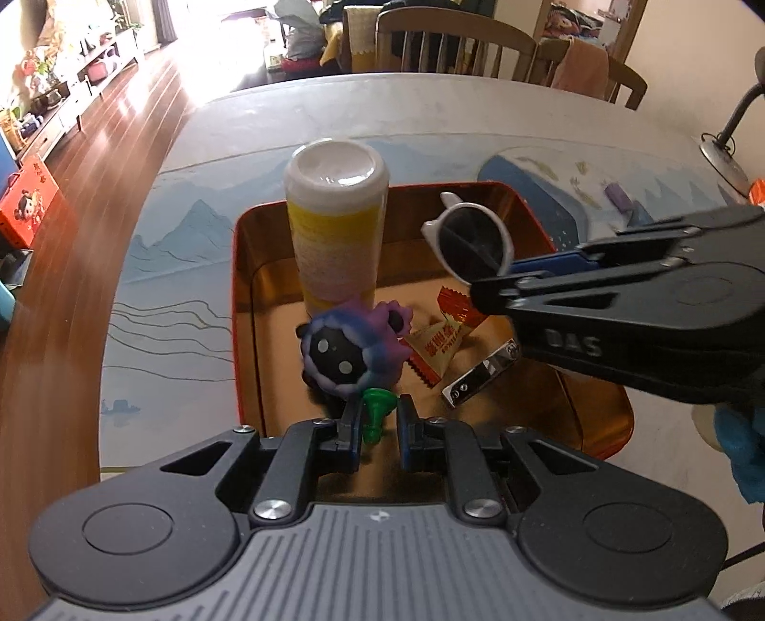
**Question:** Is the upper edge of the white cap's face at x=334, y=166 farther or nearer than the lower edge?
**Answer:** Farther.

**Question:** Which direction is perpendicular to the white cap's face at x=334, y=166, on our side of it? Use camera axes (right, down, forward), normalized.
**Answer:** (0.09, -0.43, -0.90)

